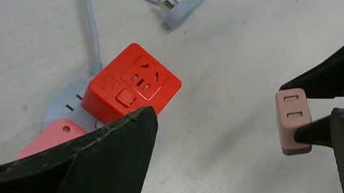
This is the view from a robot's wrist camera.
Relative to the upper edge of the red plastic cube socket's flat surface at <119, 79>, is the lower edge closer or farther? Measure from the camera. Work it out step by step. Normal (right, down, forward): [0.32, -0.27, -0.91]
Result: closer
